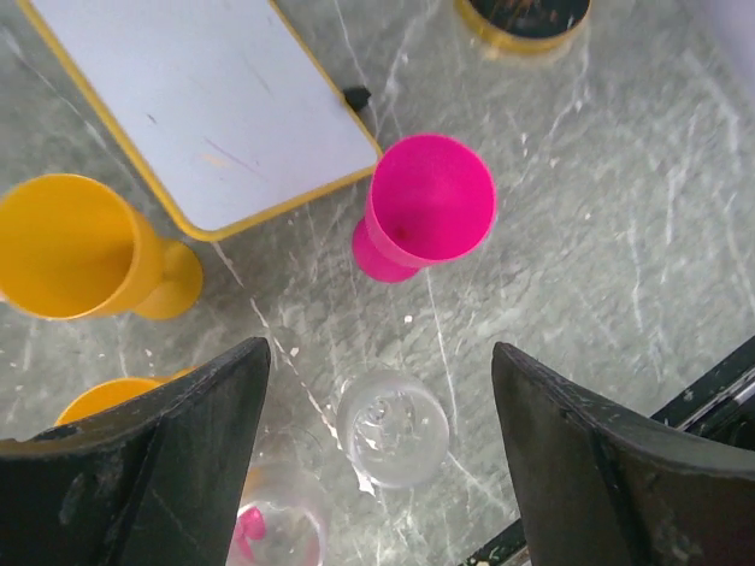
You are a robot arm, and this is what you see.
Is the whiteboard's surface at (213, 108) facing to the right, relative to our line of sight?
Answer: Yes.
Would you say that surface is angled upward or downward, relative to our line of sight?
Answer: Upward.
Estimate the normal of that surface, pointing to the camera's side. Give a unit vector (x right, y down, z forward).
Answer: (0.55, -0.41, -0.73)
